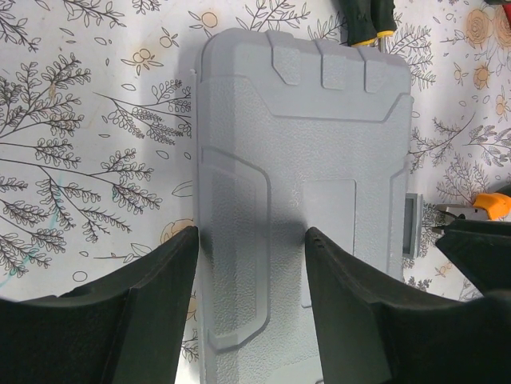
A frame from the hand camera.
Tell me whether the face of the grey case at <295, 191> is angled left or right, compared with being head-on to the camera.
right
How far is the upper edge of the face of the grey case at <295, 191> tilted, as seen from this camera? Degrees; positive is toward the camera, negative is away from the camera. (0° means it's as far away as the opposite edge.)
7
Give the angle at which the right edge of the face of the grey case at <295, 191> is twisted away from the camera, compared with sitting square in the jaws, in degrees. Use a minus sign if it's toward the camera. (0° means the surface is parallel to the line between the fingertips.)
23
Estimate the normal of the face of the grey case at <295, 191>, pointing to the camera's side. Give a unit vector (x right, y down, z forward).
x=0.38, y=0.10, z=-0.92
